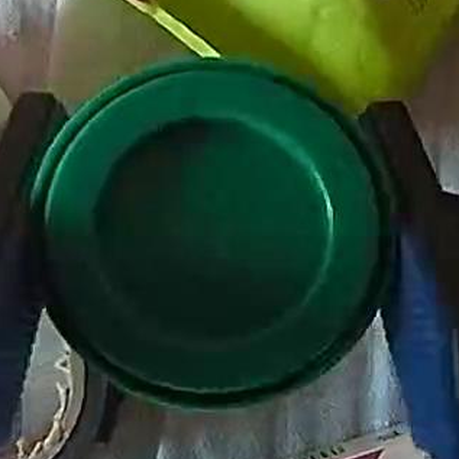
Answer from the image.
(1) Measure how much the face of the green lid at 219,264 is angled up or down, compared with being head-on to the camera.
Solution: 8° down
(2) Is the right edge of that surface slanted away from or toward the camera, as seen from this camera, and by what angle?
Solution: 0°
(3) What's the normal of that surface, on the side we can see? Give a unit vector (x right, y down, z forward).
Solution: (0.00, 0.10, -0.99)
